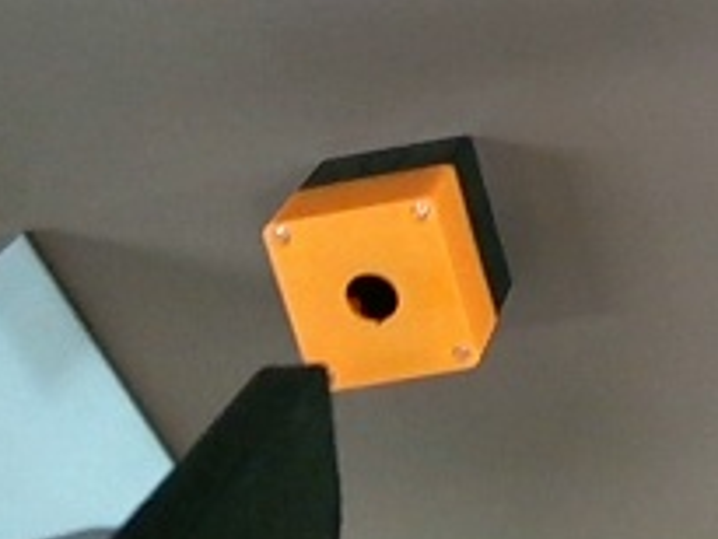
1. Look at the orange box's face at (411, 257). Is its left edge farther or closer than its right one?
farther
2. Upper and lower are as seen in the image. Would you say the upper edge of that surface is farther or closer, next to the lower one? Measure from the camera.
closer
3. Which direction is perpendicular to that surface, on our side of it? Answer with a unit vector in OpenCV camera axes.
(-0.30, 0.47, -0.83)
